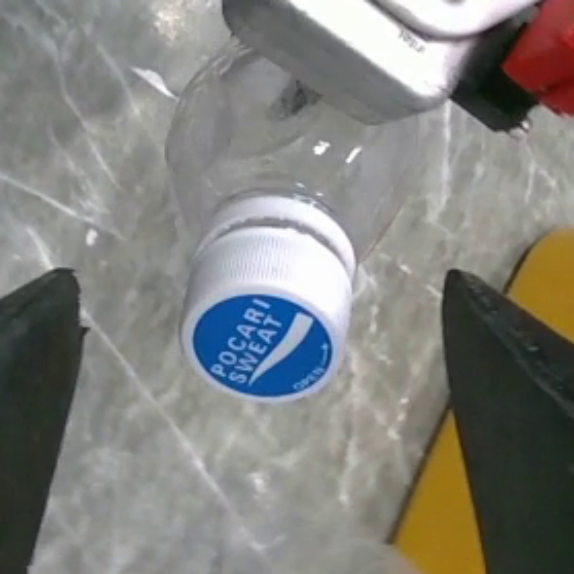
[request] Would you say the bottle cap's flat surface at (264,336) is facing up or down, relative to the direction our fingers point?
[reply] Up
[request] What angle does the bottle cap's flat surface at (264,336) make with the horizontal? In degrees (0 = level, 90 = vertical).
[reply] 38°
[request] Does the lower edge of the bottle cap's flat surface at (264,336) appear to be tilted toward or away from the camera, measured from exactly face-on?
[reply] Away
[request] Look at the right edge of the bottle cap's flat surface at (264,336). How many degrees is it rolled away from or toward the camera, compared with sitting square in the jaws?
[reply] 3° toward
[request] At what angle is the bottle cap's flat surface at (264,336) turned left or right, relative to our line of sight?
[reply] 6° left
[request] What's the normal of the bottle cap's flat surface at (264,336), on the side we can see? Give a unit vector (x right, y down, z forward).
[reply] (-0.06, 0.62, -0.78)
